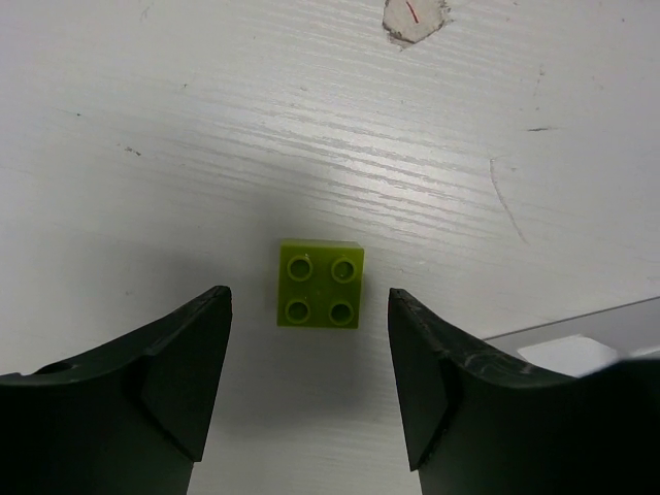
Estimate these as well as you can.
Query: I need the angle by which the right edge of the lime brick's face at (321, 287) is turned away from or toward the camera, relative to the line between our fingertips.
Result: away from the camera by 2°
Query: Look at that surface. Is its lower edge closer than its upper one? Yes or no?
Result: no
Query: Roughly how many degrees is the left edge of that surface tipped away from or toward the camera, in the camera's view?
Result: toward the camera by 1°
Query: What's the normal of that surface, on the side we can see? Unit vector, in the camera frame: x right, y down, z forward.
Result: (0.04, 0.16, -0.99)
